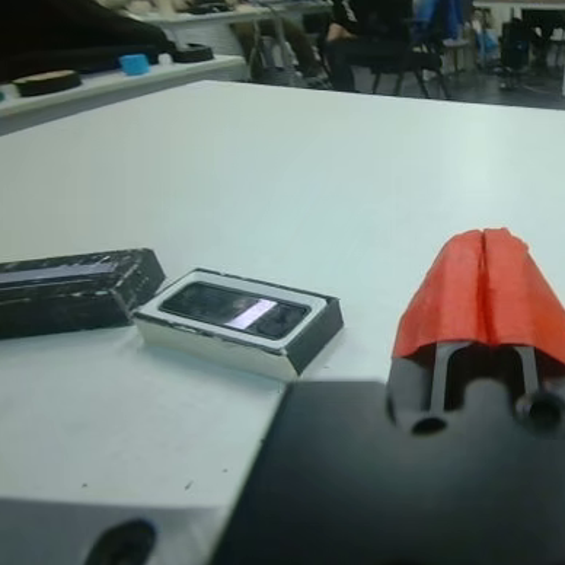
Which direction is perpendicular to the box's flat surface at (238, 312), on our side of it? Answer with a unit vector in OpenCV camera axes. x=-0.25, y=-0.82, z=-0.52
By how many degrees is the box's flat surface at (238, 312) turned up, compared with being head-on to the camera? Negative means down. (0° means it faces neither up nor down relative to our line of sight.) 55
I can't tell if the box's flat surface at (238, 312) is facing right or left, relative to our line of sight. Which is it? Left
